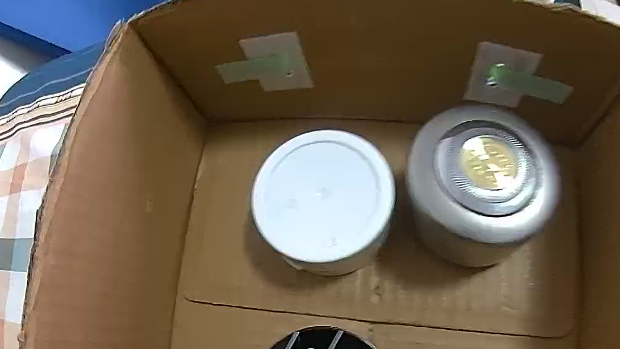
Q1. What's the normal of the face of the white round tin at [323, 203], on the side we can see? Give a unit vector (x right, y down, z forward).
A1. x=-0.18, y=-0.41, z=-0.89

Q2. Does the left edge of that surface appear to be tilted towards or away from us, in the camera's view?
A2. Away

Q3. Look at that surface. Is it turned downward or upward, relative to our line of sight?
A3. Up

